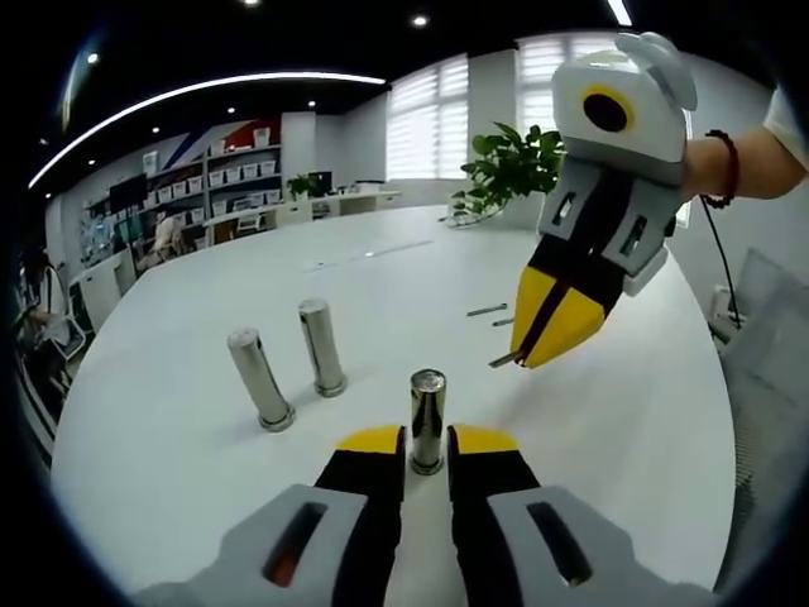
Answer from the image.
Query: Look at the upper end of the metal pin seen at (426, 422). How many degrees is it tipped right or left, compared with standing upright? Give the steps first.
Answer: Ends: upper (428, 369); lower (425, 474)
Axis, lower to upper (right, down, forward): x=-0.03, y=-0.90, z=-0.43
Up: x=-0.03, y=-0.90, z=-0.44
Result: 0 deg
